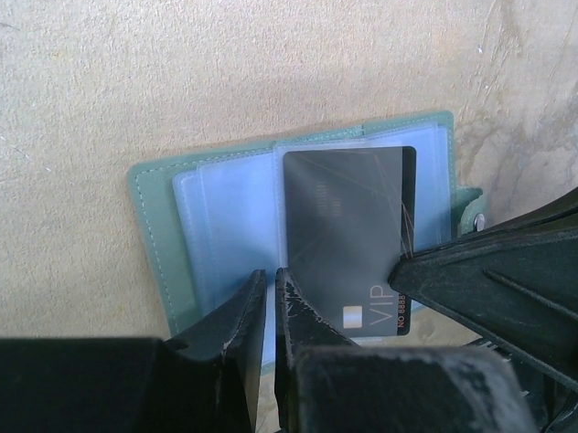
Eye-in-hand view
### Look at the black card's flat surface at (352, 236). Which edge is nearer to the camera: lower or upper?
The upper edge

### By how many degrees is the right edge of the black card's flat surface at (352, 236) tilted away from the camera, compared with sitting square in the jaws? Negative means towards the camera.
-1

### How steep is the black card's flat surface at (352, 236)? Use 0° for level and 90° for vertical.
25°

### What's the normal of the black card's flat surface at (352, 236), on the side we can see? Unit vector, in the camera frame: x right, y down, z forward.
x=-0.01, y=0.18, z=-0.98

